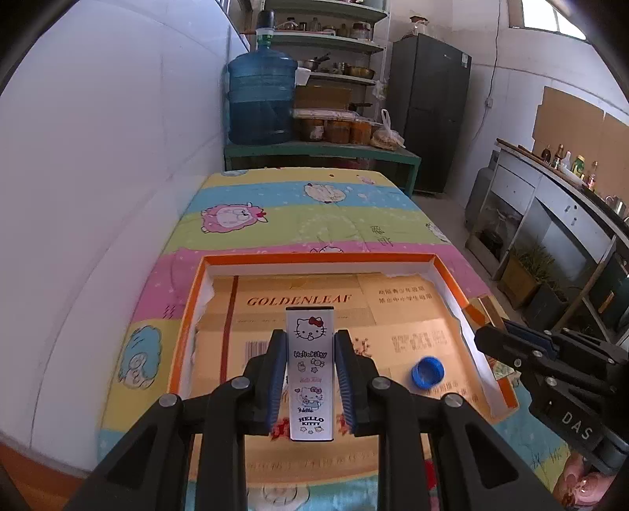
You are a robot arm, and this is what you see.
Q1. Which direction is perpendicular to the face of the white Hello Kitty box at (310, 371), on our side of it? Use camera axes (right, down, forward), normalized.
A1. x=0.06, y=-0.35, z=-0.93

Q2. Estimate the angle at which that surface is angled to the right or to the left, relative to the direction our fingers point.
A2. Right by 2 degrees

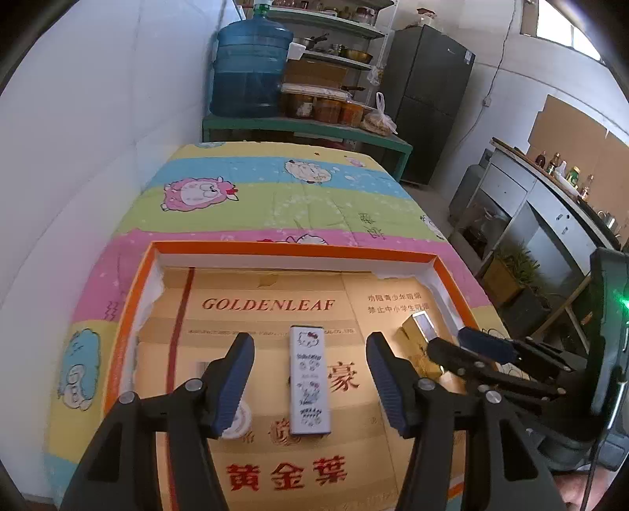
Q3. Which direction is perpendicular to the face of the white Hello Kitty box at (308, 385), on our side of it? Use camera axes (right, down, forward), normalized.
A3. x=0.23, y=-0.70, z=-0.67

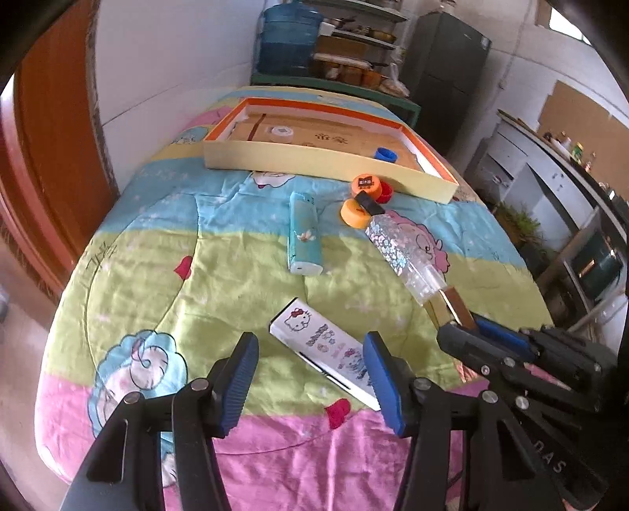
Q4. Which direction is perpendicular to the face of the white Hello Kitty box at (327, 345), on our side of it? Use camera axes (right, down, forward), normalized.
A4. x=0.14, y=-0.67, z=-0.73

